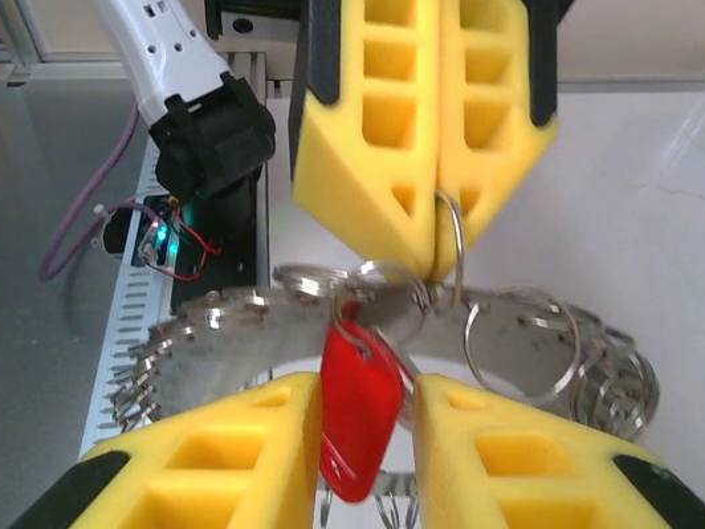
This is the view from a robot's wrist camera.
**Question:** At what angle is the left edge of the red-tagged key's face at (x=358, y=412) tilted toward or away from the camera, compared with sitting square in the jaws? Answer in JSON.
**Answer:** {"direction": "away", "degrees": 29}

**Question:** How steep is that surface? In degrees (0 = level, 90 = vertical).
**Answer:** 64 degrees.

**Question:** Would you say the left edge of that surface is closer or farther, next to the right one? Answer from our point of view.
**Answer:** Farther.

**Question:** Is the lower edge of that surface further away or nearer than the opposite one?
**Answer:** Further away.

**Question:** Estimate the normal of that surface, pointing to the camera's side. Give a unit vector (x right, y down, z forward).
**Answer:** x=-0.51, y=0.29, z=-0.81

